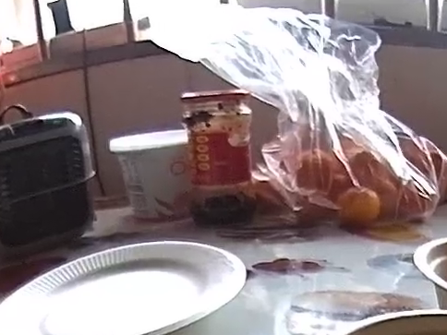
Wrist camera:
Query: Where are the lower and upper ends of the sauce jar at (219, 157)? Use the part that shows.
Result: (220, 224) and (218, 90)
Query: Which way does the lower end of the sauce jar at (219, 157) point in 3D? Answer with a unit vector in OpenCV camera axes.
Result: x=0.02, y=0.99, z=0.17
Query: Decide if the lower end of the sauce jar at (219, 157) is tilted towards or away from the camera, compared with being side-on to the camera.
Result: away from the camera
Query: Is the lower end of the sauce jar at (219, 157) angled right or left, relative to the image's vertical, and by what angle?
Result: right by 1°
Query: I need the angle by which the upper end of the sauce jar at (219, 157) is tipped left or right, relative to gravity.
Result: right by 4°
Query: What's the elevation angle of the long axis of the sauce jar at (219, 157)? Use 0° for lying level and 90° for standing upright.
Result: 86°
